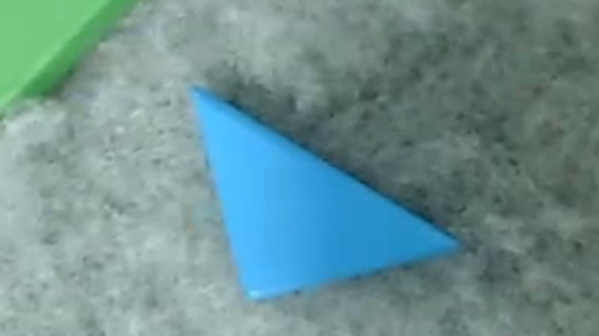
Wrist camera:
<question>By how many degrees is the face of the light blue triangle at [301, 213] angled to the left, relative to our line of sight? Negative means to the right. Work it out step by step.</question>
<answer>Normal (right, down, forward): [-0.08, 0.11, -0.99]
Result: 5</answer>
